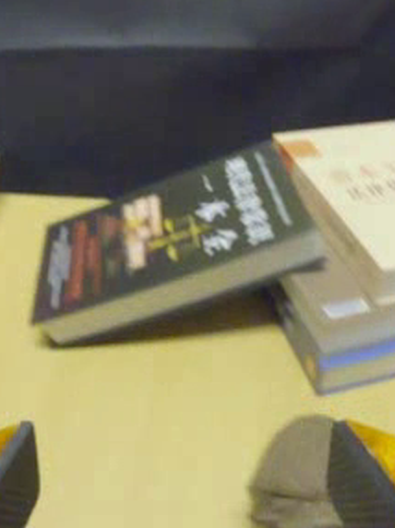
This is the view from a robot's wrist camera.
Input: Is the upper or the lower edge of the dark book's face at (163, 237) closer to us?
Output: The lower edge
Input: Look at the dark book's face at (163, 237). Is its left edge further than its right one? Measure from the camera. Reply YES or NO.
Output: YES
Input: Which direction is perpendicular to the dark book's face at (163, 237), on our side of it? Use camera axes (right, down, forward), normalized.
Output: (-0.41, -0.64, -0.65)
